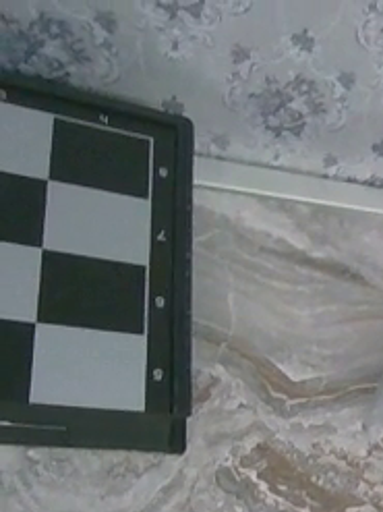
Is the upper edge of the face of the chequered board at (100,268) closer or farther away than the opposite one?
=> Farther away
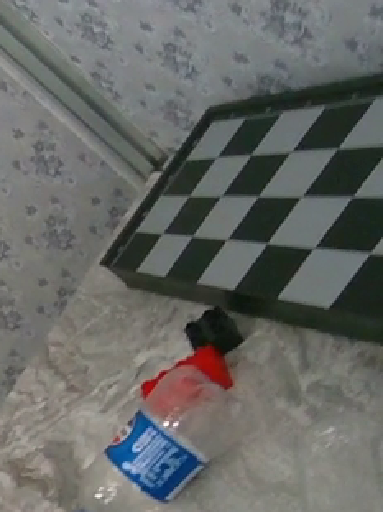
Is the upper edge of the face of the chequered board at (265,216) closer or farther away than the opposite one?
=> Farther away
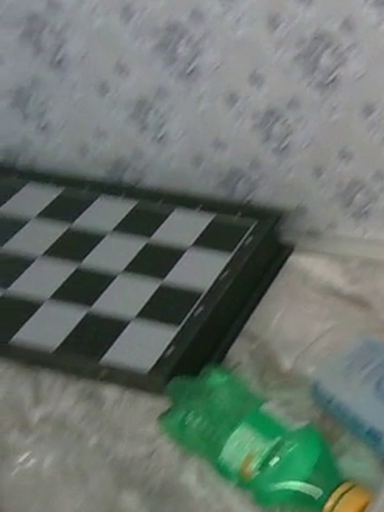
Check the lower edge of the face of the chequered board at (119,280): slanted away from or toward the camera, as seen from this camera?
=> Toward the camera
